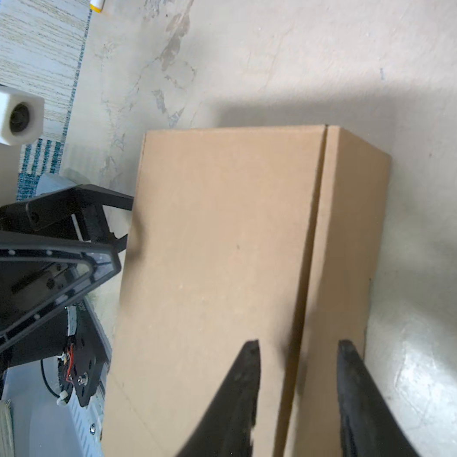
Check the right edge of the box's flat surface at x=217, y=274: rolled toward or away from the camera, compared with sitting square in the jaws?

Toward.

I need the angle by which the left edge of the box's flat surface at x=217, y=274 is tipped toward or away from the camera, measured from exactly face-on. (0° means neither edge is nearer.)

52 degrees away.

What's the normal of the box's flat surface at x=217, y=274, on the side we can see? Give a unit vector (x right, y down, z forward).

x=-0.77, y=-0.04, z=-0.63

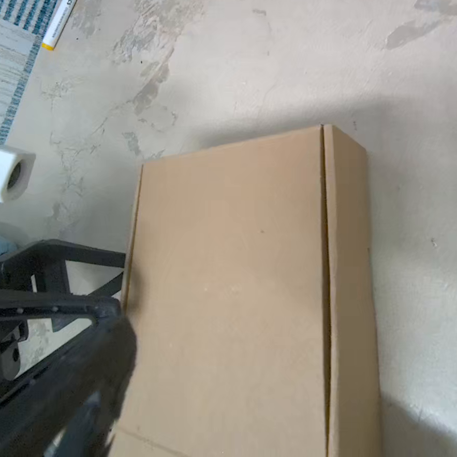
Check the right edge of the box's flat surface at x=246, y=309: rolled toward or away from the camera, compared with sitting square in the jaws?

Toward.

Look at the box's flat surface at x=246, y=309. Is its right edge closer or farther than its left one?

Closer.

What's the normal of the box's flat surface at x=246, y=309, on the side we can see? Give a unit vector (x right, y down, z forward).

x=-0.67, y=-0.07, z=-0.74

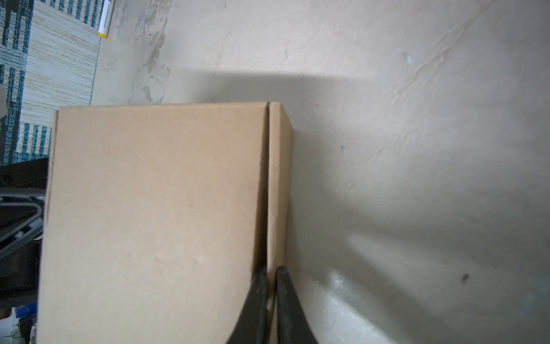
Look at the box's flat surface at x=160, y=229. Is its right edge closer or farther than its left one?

Closer.

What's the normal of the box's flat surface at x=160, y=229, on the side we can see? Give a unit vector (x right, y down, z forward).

x=-0.23, y=-0.06, z=-0.97

